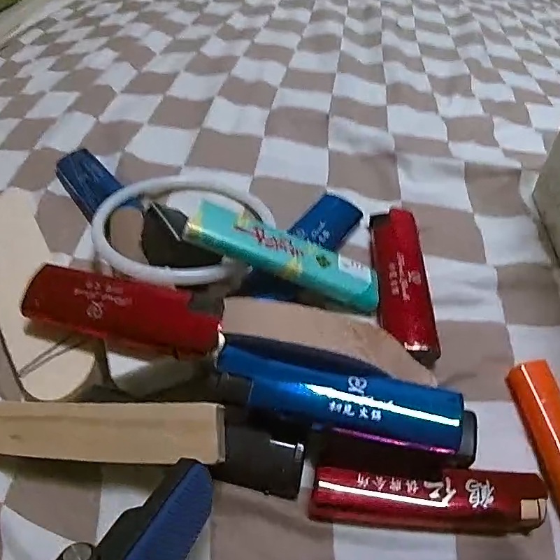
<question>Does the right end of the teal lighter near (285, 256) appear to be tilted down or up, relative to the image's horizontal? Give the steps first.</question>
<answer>Ends: right (380, 298); left (189, 216)
Result: Down</answer>
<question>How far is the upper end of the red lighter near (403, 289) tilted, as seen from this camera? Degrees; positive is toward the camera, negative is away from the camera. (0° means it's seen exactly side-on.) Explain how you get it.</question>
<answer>Ends: upper (385, 210); lower (420, 368)
Axis, lower to upper (right, down, forward): [-0.01, -0.77, 0.64]
Result: -38</answer>
